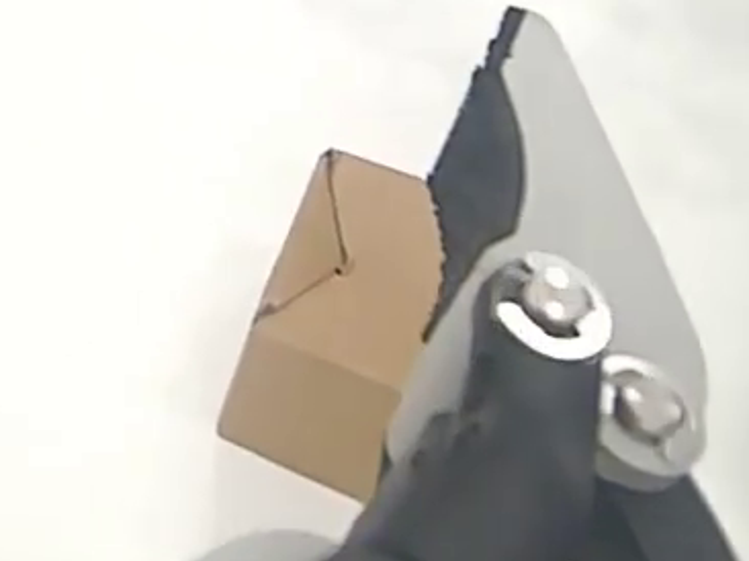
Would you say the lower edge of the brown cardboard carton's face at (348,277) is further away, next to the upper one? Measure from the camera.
No.
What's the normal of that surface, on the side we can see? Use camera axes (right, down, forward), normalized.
(0.17, -0.52, -0.84)
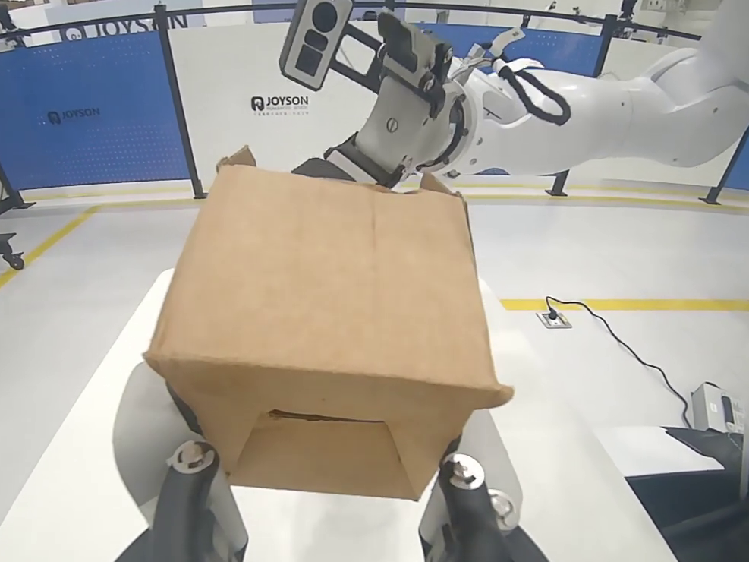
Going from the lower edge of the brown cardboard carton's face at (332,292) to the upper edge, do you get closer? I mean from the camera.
No.
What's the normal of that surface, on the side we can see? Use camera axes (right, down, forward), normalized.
(0.19, -0.69, -0.70)
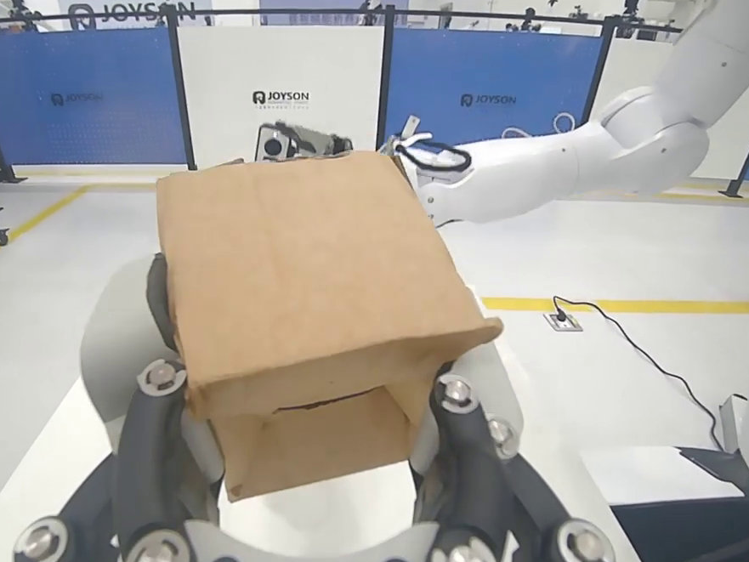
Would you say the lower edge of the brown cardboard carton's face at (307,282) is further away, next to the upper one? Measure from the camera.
No.
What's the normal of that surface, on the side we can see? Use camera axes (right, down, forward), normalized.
(0.15, -0.60, -0.79)
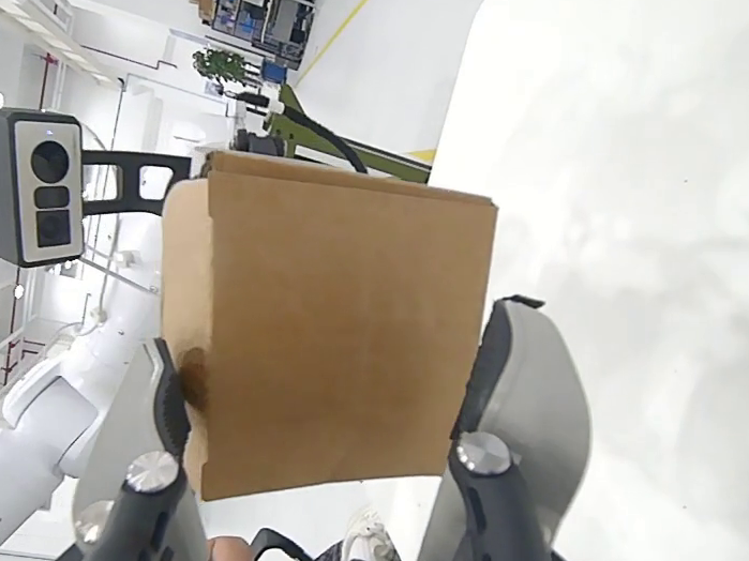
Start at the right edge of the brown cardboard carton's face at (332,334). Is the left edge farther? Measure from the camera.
No.
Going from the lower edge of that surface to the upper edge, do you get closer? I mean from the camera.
Yes.
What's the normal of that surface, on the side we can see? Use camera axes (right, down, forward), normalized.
(0.40, 0.16, -0.90)
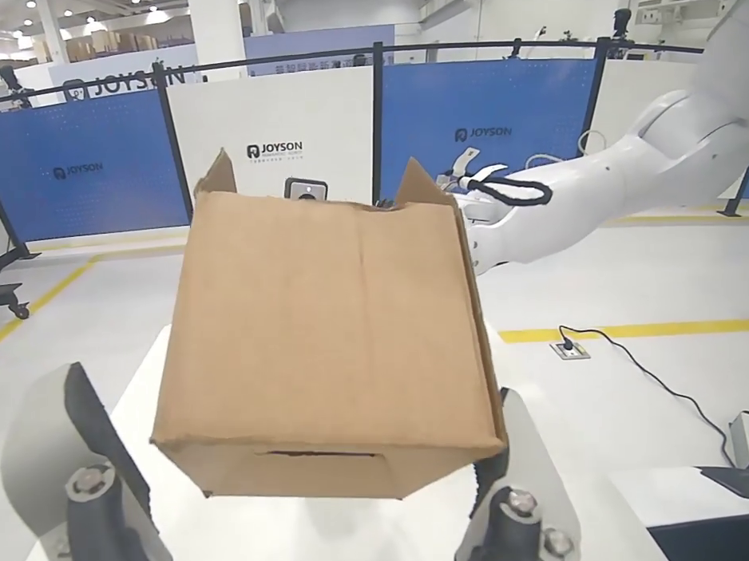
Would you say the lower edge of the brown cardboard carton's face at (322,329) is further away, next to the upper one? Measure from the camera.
No.
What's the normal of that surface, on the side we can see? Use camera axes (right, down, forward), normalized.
(0.23, -0.53, -0.82)
